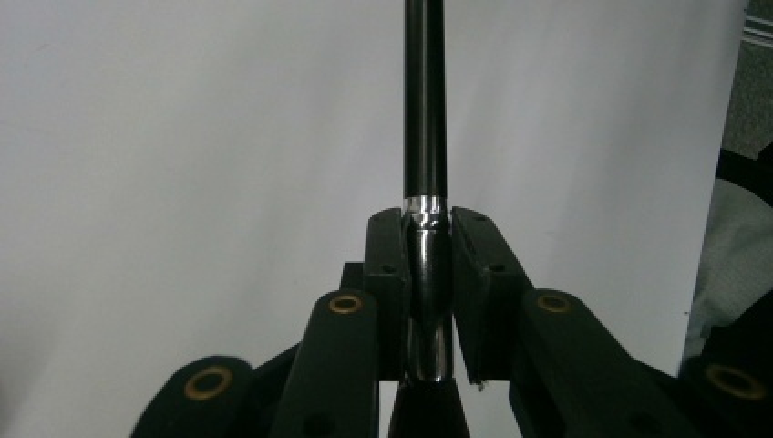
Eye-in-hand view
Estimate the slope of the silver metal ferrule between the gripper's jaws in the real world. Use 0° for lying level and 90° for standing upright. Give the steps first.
Ends: upper [427, 195]; lower [433, 380]
Axis, lower to upper (right, down, forward): [-0.02, -1.00, 0.08]
Up: [-0.04, -0.31, -0.95]
Result: 13°
